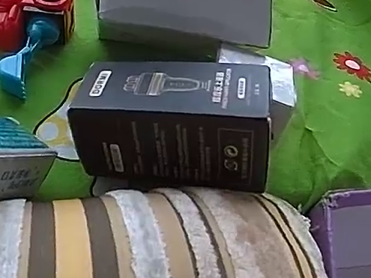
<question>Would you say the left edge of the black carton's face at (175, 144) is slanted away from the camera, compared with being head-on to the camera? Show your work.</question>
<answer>Normal (right, down, forward): (-0.16, 0.60, -0.78)
Result: Yes.</answer>
